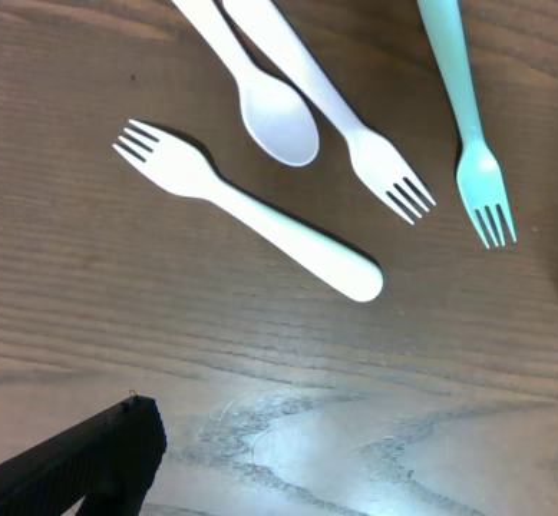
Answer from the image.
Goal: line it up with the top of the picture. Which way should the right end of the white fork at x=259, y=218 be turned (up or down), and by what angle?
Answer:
Turn it up by 32°.
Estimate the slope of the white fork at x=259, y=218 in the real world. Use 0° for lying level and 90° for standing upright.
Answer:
0°.
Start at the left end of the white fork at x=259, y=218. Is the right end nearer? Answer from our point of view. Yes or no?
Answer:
Yes.
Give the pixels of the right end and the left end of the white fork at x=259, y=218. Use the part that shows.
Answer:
x=380, y=292 and x=121, y=132
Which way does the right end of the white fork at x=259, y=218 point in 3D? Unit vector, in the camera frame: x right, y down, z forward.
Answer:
x=0.85, y=0.53, z=-0.08
